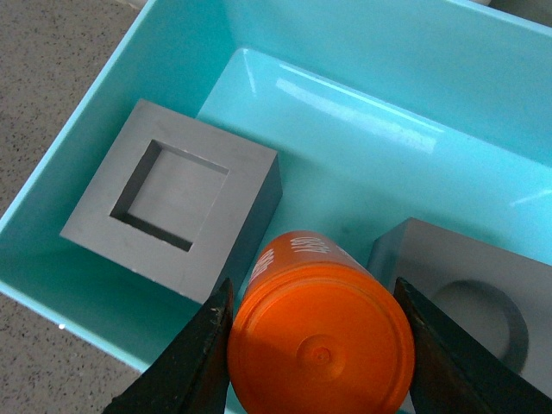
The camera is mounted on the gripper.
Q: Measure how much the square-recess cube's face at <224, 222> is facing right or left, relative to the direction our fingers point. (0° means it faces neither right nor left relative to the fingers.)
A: 5° left
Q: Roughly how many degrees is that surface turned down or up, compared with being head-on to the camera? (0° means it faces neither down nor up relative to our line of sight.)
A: 13° up
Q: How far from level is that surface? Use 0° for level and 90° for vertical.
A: 2°
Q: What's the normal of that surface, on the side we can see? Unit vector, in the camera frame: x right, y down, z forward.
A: (-0.06, -0.27, -0.96)
